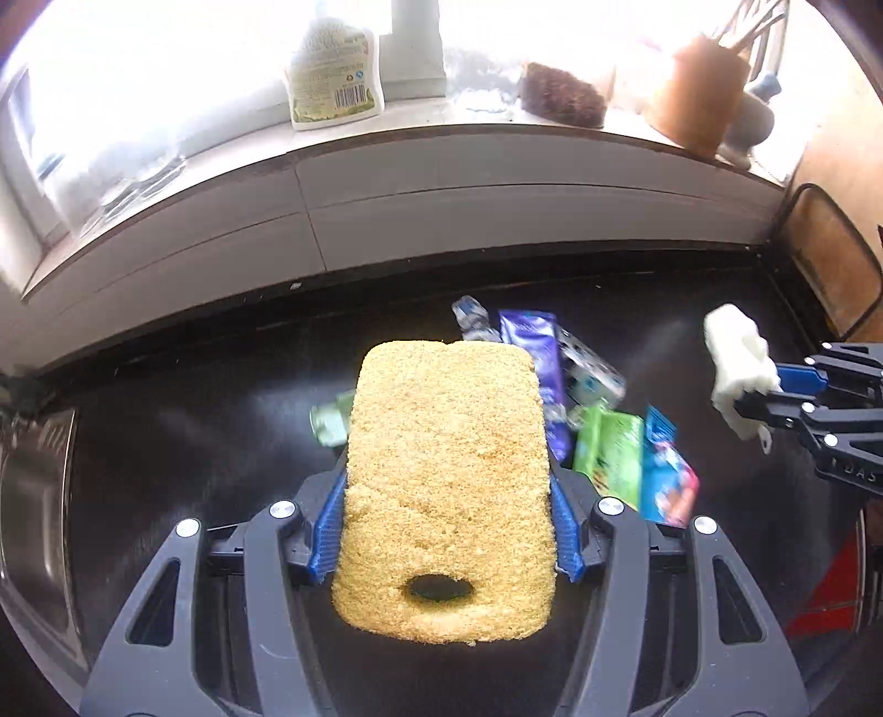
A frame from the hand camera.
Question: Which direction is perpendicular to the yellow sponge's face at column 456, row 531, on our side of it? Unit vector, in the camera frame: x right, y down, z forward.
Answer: [0.02, -0.38, -0.93]

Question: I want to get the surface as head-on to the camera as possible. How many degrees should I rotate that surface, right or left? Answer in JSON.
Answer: {"turn": "left", "degrees": 4}

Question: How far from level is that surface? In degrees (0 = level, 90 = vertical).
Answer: 9 degrees

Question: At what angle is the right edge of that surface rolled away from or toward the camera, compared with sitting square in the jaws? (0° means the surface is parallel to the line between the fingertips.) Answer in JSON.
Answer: {"direction": "away", "degrees": 1}

